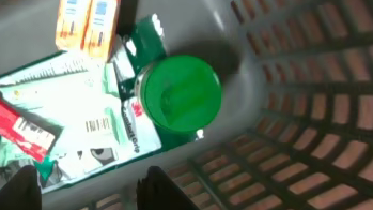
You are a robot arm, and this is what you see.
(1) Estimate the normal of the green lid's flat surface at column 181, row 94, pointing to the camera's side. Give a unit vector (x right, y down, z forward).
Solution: x=0.20, y=0.03, z=-0.98
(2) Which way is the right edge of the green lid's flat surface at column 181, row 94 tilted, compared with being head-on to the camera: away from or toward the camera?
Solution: away
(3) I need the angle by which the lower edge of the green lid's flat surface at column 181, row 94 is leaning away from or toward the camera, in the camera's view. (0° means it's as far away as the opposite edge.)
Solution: 0°
